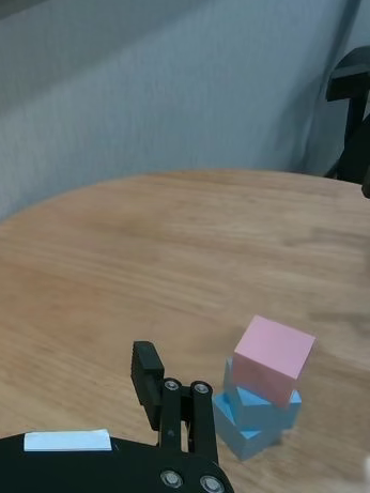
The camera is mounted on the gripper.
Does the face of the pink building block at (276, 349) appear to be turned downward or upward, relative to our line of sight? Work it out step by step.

Normal (right, down, forward): x=0.00, y=-0.75, z=-0.66
Result: up

